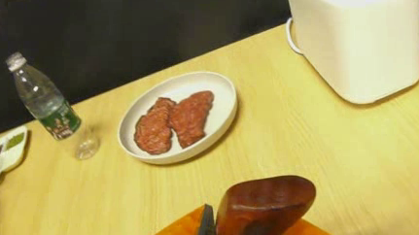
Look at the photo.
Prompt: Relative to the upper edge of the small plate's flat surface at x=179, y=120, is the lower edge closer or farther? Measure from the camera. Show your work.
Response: Normal (right, down, forward): (-0.37, -0.67, -0.65)
Result: closer

